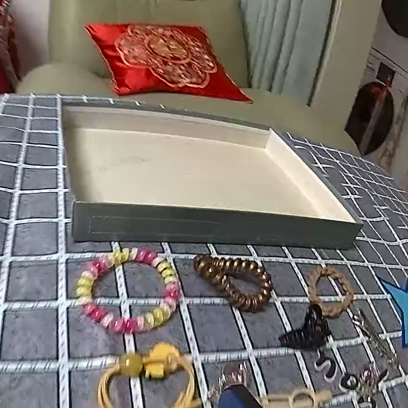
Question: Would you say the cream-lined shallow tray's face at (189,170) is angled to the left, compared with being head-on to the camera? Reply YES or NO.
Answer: NO

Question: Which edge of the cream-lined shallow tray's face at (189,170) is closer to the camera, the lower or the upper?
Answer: lower

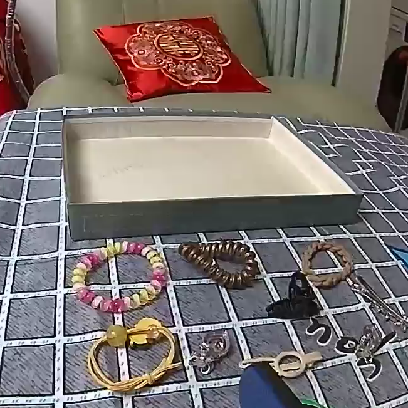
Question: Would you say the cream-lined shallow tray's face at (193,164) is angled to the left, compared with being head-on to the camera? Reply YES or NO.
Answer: NO

